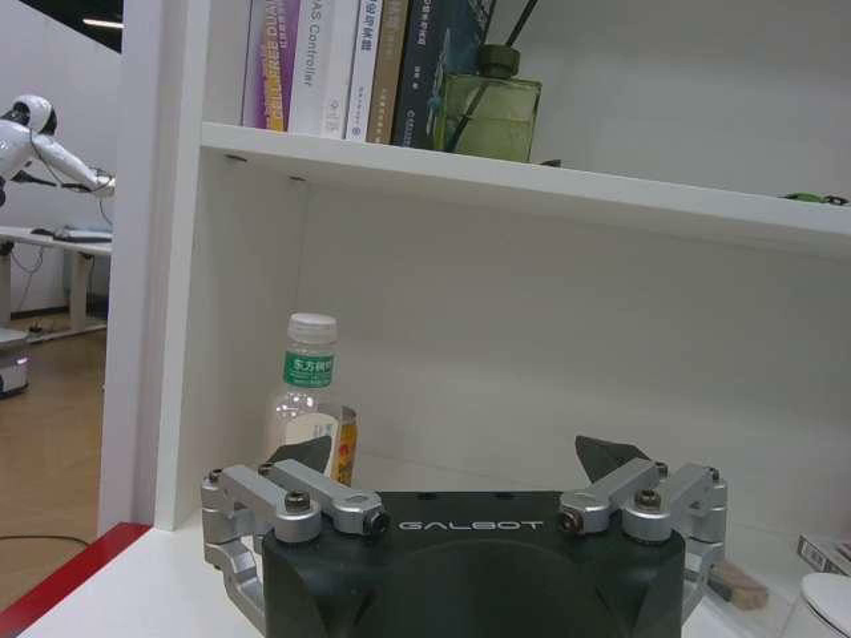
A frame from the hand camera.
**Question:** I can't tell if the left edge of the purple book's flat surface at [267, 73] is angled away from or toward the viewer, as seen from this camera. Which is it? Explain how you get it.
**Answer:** Normal (right, down, forward): x=-0.13, y=0.14, z=-0.98
Result: Away

